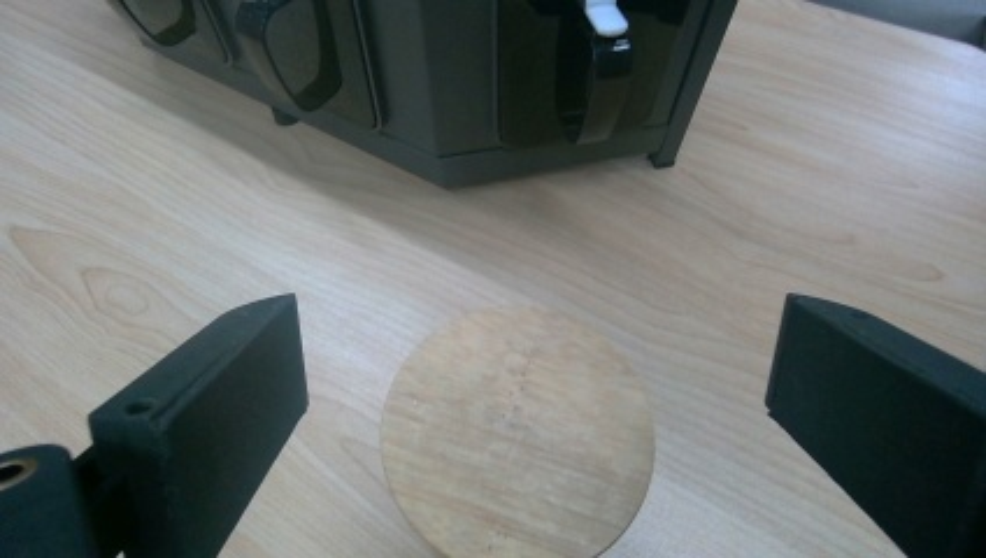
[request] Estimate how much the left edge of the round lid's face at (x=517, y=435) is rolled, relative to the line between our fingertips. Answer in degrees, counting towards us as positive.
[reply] 0
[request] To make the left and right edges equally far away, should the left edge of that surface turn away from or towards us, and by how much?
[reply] Turn it away from us by 3 degrees
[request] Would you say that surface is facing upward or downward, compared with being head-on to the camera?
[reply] Up
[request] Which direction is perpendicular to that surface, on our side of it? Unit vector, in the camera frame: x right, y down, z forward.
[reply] x=0.01, y=-0.55, z=-0.83
